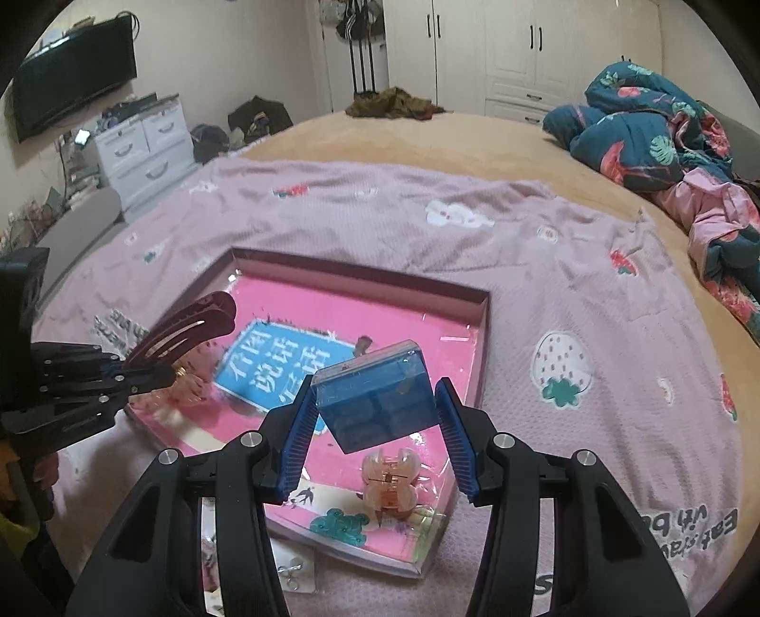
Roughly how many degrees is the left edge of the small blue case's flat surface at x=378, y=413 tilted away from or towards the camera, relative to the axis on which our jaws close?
7 degrees towards the camera
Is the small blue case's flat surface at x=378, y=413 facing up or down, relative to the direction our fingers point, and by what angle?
0 degrees
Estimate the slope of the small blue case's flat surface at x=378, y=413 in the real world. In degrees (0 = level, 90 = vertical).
57 degrees
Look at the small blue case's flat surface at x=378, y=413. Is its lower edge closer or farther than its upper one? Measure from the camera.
Farther
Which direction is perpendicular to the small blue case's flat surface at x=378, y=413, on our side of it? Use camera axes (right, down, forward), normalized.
[0.12, 0.25, -0.96]
